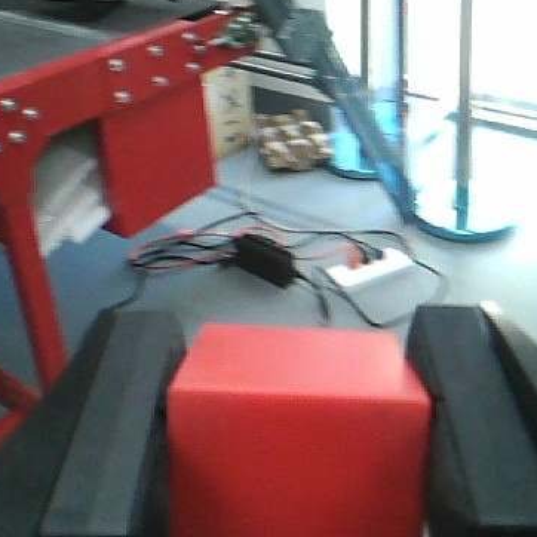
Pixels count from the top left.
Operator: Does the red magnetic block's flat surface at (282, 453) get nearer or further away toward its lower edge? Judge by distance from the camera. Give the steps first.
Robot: Normal (right, down, forward): [-0.08, 0.31, -0.95]
Result: further away
